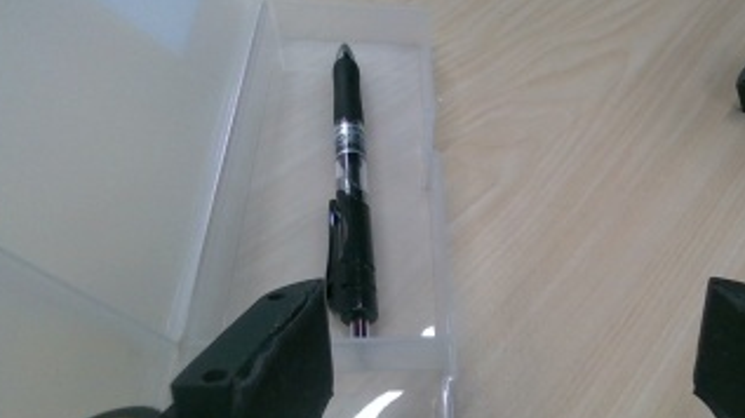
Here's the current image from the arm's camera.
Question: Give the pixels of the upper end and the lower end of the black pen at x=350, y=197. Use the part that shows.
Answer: x=347, y=46 and x=353, y=337

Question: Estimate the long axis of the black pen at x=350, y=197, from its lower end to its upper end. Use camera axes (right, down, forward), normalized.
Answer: x=-0.03, y=-0.78, z=0.63

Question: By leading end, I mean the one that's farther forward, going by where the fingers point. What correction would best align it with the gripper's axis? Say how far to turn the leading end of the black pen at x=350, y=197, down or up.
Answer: turn it down by 42°

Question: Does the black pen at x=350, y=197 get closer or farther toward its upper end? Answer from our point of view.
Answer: farther

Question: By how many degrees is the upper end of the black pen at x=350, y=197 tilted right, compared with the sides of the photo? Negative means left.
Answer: -1

